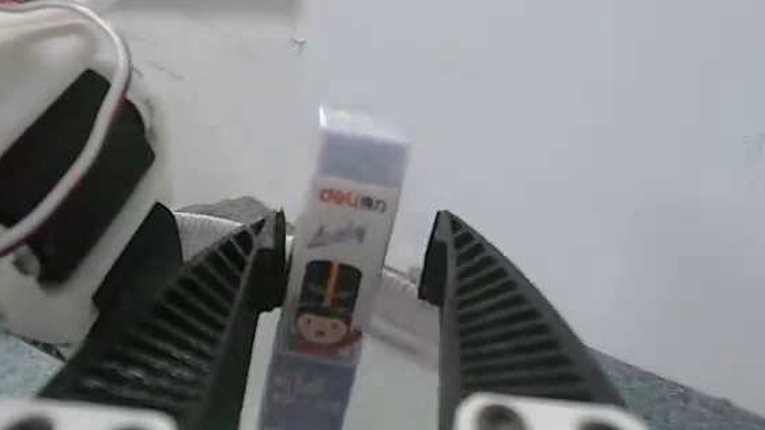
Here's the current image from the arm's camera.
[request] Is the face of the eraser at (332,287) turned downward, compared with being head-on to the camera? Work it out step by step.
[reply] Normal (right, down, forward): [0.12, 0.34, -0.93]
Result: Yes.
